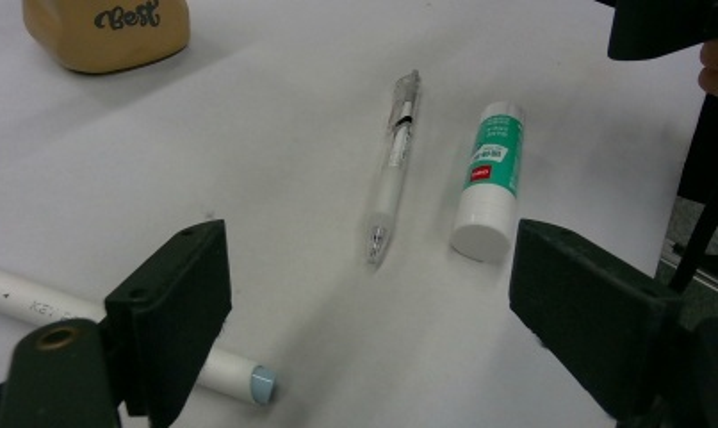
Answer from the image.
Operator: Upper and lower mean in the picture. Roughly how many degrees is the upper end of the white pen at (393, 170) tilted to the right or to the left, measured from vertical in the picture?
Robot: 11° right
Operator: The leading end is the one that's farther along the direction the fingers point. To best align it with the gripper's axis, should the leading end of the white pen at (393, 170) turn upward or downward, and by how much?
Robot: turn it 35° down
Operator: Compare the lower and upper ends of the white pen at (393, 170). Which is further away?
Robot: upper
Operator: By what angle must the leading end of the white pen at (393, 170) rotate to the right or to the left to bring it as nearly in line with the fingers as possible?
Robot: turn it 16° left
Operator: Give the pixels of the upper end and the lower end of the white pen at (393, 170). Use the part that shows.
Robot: (412, 69) and (374, 264)
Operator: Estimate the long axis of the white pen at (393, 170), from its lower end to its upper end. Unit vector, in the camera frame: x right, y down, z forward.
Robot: [0.19, -0.77, 0.60]
